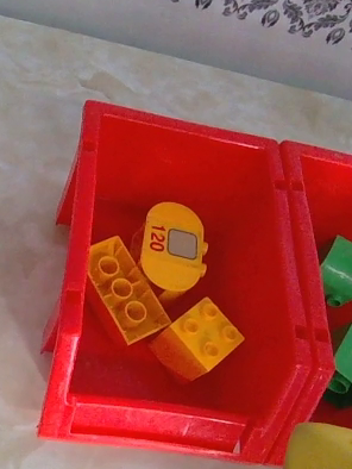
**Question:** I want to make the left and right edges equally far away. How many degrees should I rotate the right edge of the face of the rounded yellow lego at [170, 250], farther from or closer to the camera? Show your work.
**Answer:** Normal (right, down, forward): [0.38, -0.50, -0.78]
Result: turn it 25 degrees closer to the camera

